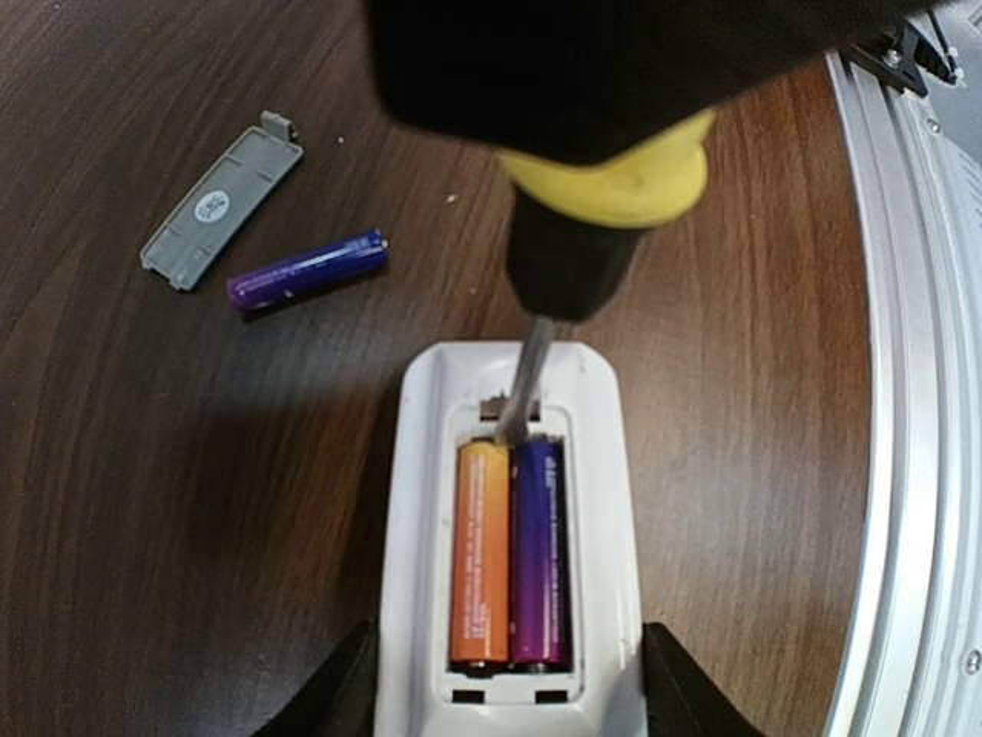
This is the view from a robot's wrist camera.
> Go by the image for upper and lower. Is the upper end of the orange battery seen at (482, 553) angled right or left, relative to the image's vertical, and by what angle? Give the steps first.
Ends: upper (485, 441); lower (479, 666)
Result: Right by 2 deg.
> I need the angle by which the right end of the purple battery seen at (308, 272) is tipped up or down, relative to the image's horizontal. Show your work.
Ends: right (387, 246); left (230, 300)
Result: Up by 19 deg.
